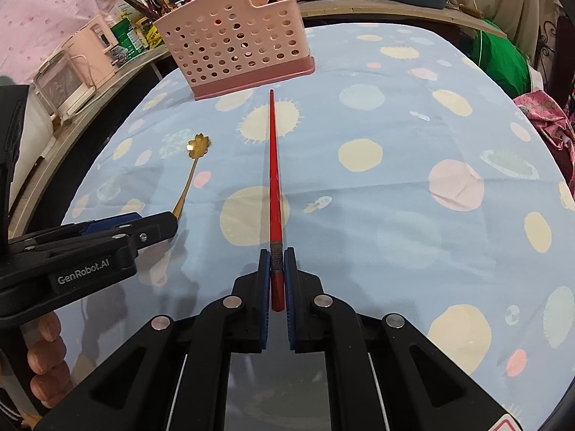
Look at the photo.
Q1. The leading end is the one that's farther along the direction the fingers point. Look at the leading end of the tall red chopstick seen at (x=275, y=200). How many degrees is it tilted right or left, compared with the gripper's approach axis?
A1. Left by 2°.

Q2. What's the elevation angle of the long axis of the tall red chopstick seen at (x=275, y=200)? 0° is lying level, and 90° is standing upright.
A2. 5°.

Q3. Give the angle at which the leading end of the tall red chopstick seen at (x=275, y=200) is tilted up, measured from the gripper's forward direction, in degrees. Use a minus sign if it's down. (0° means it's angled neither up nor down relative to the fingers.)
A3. 35

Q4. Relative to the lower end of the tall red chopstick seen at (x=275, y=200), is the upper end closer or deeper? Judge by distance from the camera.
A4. Deeper.

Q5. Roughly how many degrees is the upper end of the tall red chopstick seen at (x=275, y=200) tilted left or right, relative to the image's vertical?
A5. Left by 2°.

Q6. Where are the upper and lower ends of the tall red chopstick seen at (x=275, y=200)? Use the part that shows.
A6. (x=271, y=89) and (x=278, y=311)

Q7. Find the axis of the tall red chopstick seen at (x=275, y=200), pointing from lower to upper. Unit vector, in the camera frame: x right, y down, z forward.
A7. x=-0.06, y=-0.80, z=0.60

